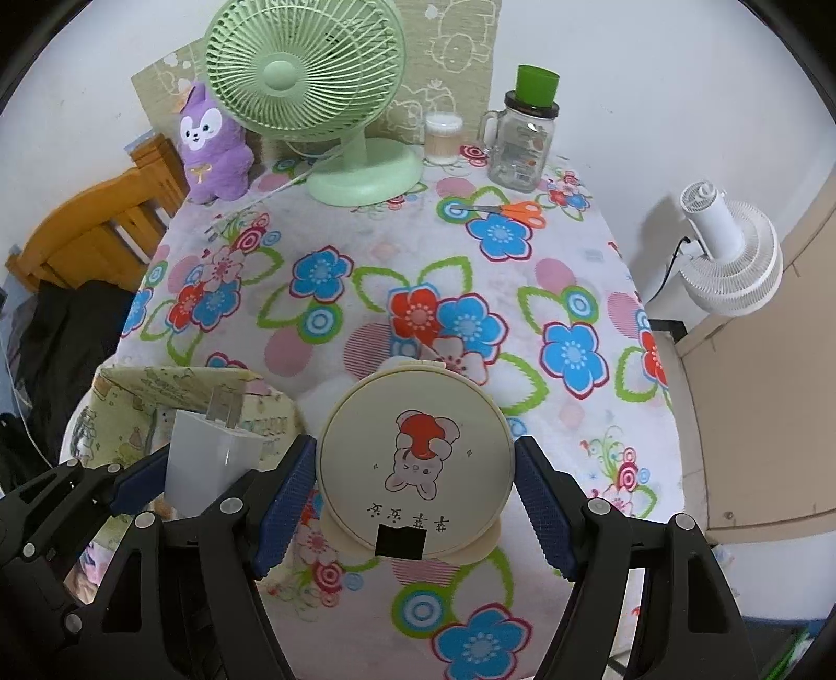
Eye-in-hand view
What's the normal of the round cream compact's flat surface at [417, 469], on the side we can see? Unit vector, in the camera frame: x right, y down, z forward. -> (0.00, -0.26, -0.96)
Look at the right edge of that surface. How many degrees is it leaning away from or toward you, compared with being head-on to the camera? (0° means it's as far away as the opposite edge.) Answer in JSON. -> {"direction": "none", "degrees": 0}
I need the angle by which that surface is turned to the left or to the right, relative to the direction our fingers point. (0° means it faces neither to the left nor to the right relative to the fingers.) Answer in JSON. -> {"direction": "left", "degrees": 1}
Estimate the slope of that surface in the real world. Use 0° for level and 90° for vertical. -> 12°
